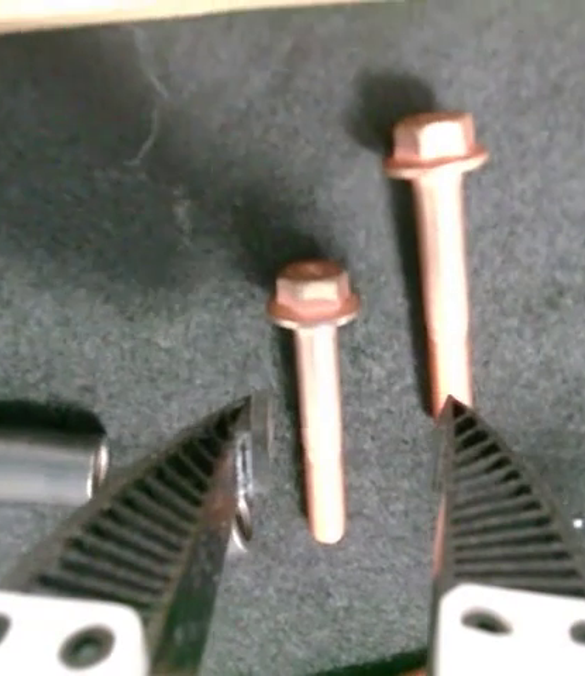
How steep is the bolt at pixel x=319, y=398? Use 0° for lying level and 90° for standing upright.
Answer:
7°
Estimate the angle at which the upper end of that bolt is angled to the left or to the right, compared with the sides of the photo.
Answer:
4° left
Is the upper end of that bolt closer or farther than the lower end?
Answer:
closer
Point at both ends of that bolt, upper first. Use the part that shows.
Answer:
x=310, y=260 and x=329, y=543
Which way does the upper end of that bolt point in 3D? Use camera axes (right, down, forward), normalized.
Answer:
[-0.08, -0.88, -0.48]
